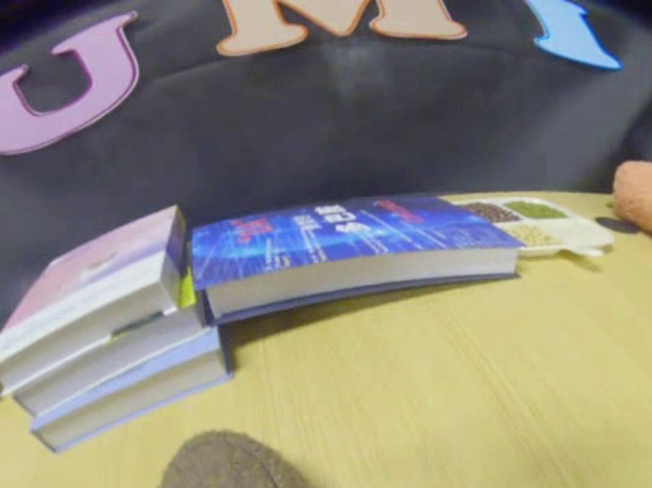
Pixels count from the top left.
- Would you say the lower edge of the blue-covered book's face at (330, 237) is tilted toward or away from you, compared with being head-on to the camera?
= toward
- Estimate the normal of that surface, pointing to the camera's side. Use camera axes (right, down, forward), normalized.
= (-0.06, -0.92, -0.38)
